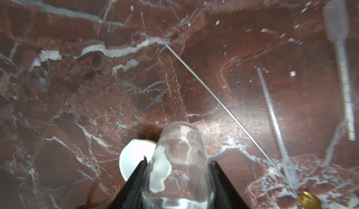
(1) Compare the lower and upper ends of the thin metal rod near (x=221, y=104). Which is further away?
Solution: Lower.
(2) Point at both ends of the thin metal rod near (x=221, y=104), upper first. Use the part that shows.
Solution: (x=166, y=42) and (x=301, y=194)
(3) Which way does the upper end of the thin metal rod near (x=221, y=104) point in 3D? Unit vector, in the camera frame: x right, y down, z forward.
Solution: (-0.70, -0.71, -0.12)
